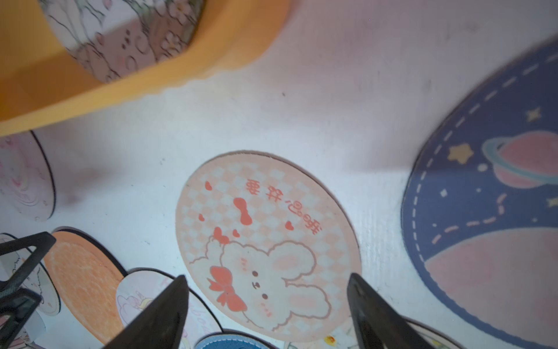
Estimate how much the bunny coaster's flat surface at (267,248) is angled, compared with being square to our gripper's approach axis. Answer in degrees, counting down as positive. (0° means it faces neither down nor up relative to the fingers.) -10
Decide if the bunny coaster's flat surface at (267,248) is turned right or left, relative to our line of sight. Left
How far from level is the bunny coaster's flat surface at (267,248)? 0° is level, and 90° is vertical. 0 degrees
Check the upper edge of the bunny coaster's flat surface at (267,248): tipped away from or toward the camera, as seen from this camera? Toward
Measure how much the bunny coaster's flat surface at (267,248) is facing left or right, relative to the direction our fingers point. Left by 18 degrees
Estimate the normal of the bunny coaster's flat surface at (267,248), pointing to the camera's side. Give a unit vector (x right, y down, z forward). [-0.28, 0.27, -0.92]
